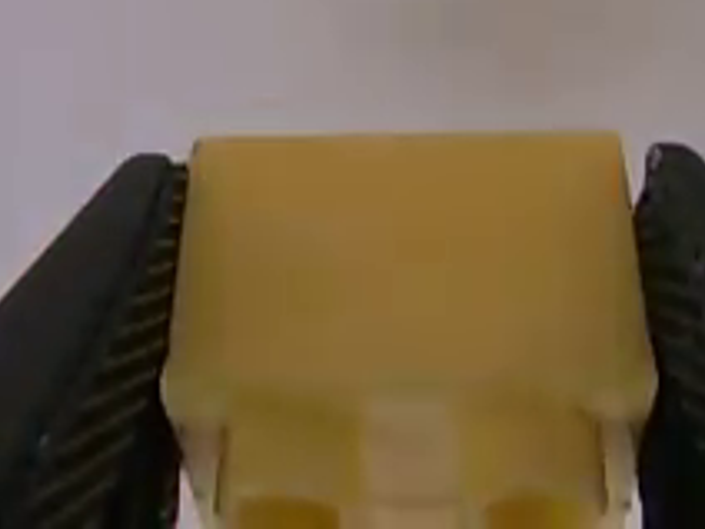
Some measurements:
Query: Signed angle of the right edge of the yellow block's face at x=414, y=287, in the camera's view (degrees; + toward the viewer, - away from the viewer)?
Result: 1
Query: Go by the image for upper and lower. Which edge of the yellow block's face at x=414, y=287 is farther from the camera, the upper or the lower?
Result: Upper.
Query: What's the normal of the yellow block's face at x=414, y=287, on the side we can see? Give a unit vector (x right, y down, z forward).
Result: [-0.05, -0.42, -0.91]
